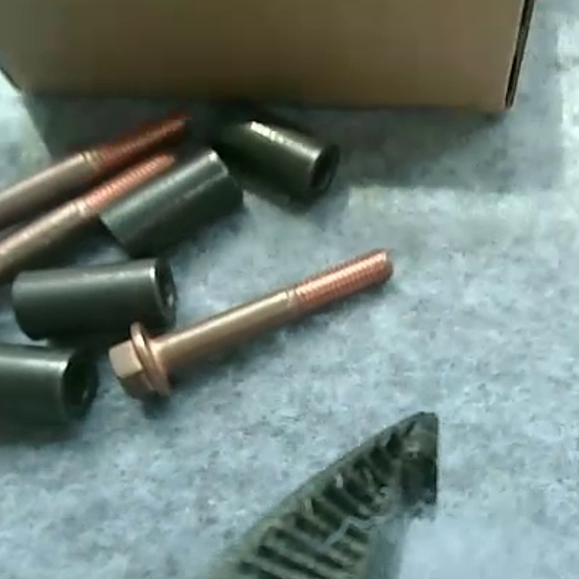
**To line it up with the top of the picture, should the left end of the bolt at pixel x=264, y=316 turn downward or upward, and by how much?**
turn it 23 deg up

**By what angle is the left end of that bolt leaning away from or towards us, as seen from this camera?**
2 deg towards

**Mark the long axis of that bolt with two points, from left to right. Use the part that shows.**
x=118, y=378 and x=391, y=261

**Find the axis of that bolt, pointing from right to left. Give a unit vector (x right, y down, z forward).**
[-0.91, 0.40, -0.09]

